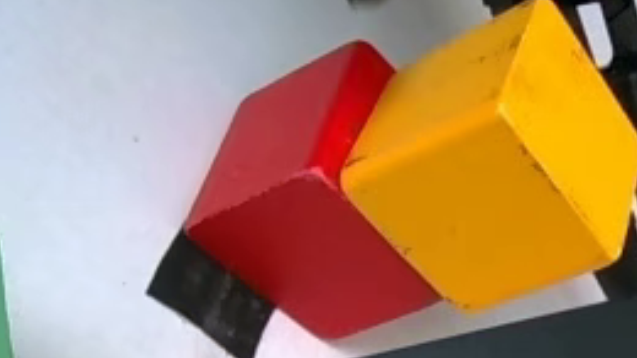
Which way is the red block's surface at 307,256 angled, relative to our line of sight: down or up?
Down.
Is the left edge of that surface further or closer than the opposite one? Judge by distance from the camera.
Further.
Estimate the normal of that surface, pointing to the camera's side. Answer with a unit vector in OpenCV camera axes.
[-0.31, 0.67, -0.67]
